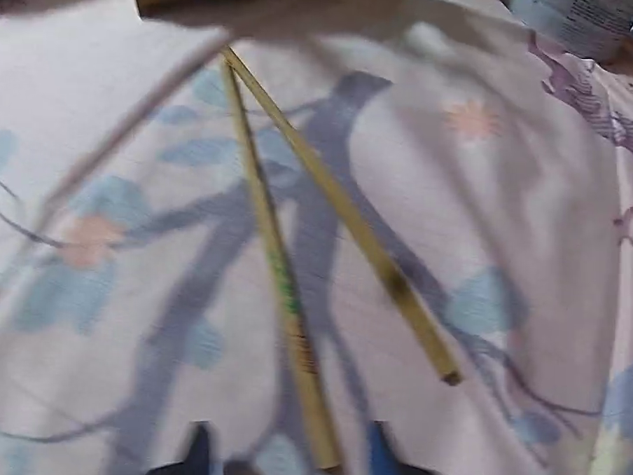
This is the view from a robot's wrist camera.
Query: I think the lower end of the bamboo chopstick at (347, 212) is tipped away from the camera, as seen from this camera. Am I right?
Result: no
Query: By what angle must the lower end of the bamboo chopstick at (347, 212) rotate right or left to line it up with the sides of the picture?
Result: turn it left by 35°
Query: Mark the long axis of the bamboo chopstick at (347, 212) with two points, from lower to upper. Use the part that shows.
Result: (456, 384) and (224, 50)
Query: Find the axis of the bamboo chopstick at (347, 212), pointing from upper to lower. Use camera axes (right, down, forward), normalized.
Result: (0.47, 0.76, -0.45)
